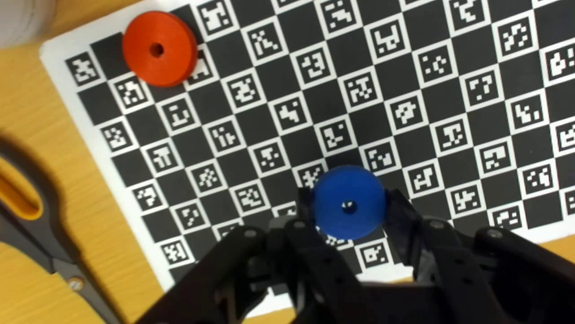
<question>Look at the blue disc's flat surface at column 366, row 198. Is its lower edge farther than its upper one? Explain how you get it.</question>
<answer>Normal (right, down, forward): x=-0.03, y=0.23, z=-0.97
Result: Yes.</answer>
